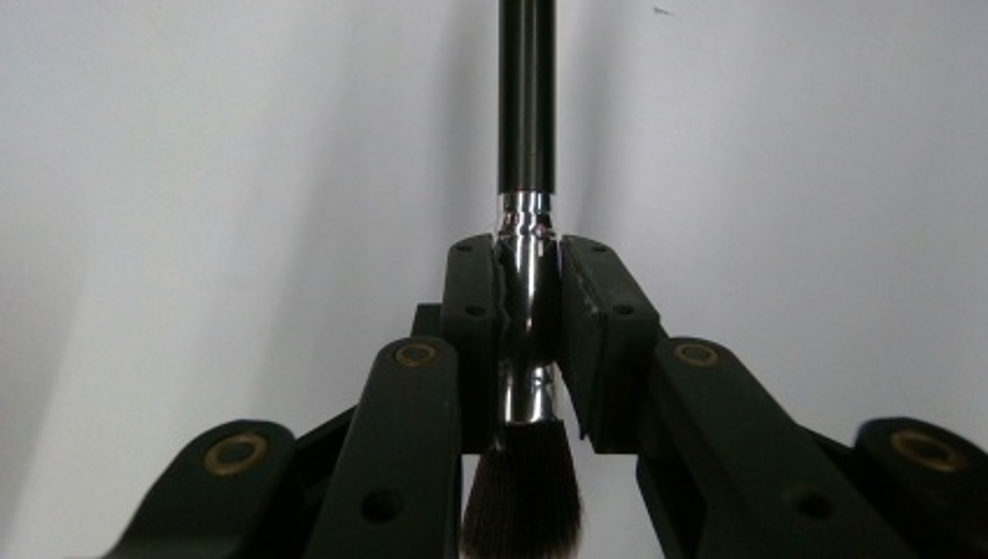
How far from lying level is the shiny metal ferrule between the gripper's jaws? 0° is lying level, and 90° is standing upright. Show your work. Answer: Ends: lower (530, 422); upper (527, 191)
Axis, upper to lower (right, down, forward): [0.02, 1.00, 0.03]
Up: [-0.05, -0.05, -1.00]
Result: 5°
